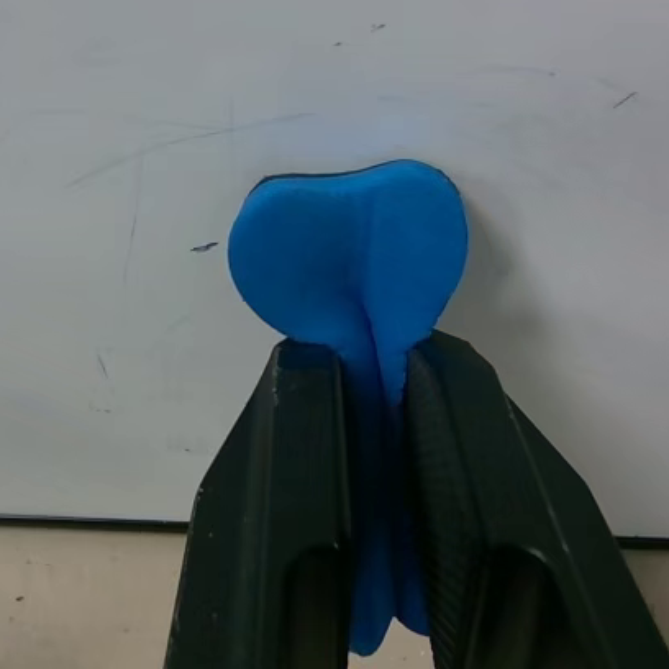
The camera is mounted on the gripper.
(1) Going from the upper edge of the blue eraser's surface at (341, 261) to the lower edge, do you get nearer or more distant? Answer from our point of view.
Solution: more distant
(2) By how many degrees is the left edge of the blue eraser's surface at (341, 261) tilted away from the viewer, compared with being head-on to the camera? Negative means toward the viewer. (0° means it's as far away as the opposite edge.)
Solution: -6
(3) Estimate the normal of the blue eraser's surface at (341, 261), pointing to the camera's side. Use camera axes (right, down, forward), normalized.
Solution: x=0.09, y=0.30, z=-0.95
